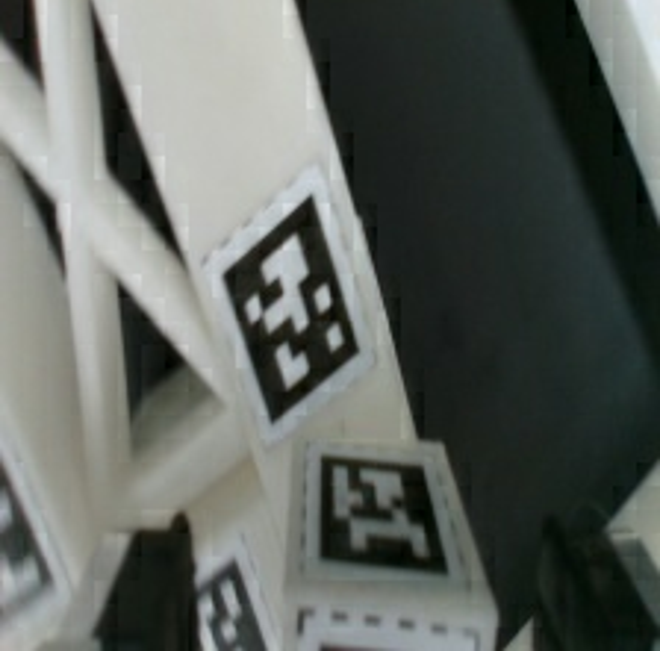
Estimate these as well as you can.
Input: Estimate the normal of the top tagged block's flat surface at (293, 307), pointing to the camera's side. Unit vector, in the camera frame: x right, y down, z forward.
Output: [0.00, 0.28, -0.96]
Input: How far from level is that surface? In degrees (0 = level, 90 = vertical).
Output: 3°
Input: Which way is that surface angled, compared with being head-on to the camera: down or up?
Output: down
